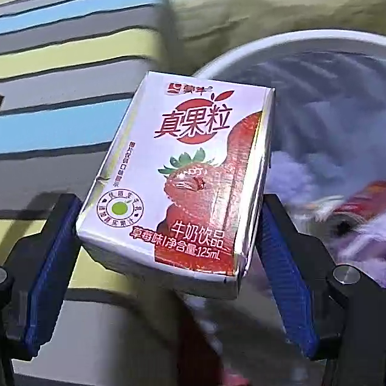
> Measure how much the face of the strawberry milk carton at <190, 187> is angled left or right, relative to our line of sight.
left by 5°
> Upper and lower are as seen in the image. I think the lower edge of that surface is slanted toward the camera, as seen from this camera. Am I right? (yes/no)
yes
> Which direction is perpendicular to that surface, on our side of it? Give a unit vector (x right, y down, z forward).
(-0.07, -0.45, -0.89)
